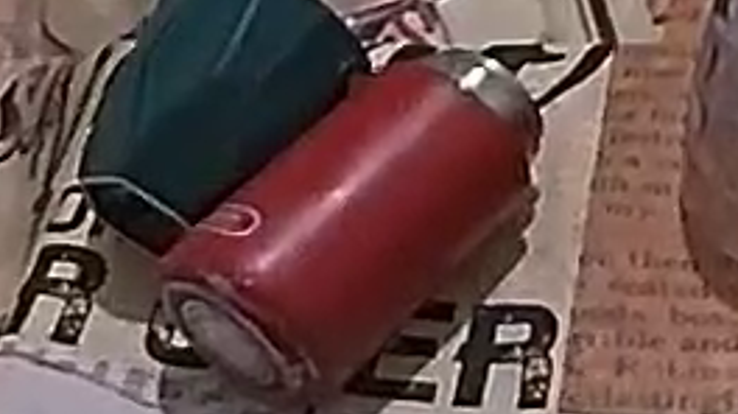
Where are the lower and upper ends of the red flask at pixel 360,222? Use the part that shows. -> 210,368 and 507,70
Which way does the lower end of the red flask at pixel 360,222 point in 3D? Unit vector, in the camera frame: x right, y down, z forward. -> [-0.61, 0.66, -0.44]
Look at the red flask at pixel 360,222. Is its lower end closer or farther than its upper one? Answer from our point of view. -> Closer.
